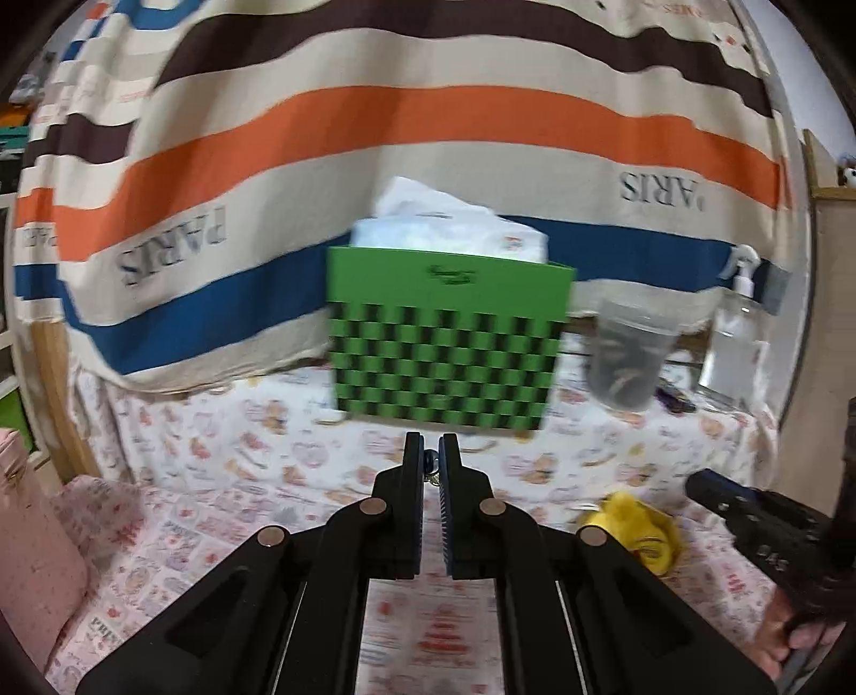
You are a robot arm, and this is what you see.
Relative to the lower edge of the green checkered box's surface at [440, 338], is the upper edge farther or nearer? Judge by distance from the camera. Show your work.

Normal (right, down, forward): x=-0.08, y=0.34, z=-0.94
Result: Nearer

